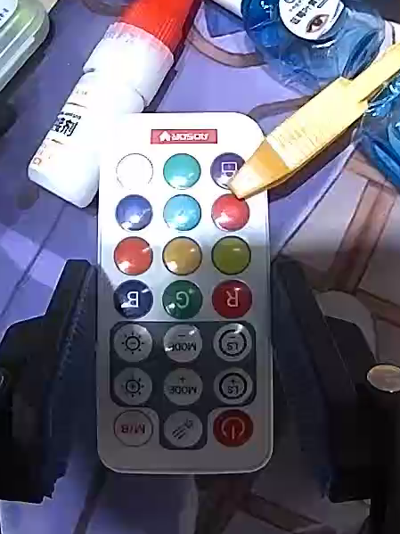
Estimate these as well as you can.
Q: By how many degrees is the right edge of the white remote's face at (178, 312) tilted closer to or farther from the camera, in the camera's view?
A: Closer by 3 degrees
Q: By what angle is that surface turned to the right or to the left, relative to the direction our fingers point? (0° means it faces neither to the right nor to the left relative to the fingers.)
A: Left by 3 degrees
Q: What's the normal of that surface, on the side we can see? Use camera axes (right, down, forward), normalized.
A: [-0.01, -0.10, -1.00]
